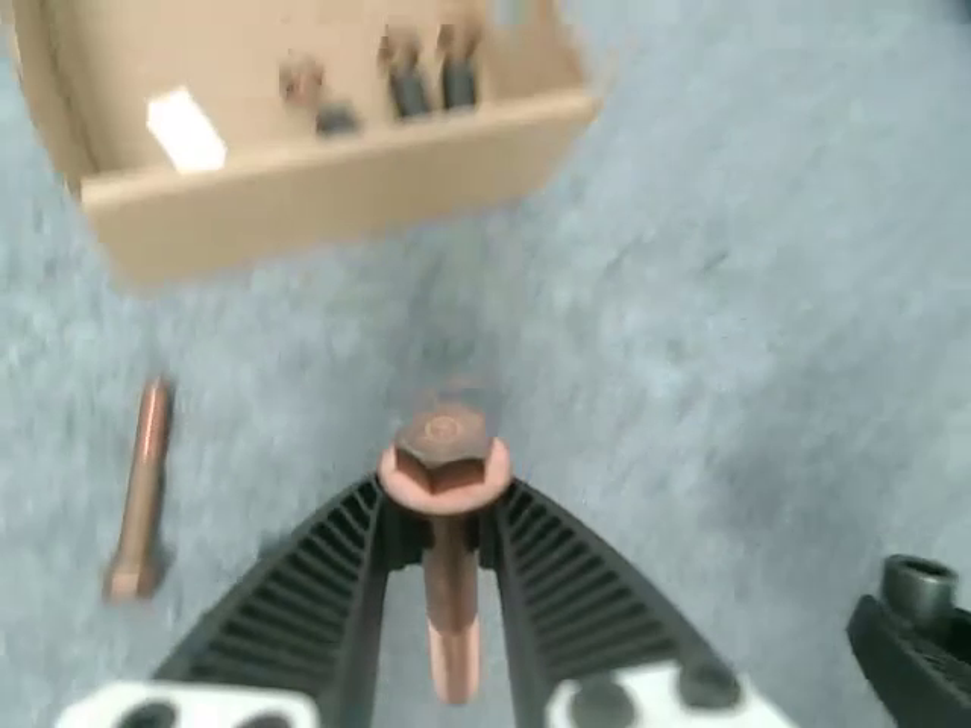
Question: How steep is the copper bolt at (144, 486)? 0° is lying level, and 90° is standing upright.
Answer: 6 deg.

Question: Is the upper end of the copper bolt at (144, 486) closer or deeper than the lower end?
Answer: Deeper.

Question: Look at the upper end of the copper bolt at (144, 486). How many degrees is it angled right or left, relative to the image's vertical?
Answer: 8 deg right.

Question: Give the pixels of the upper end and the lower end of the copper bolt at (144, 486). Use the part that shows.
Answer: (159, 379) and (129, 599)

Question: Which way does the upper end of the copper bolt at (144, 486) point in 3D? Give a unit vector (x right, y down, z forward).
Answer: [-0.06, -0.92, 0.38]

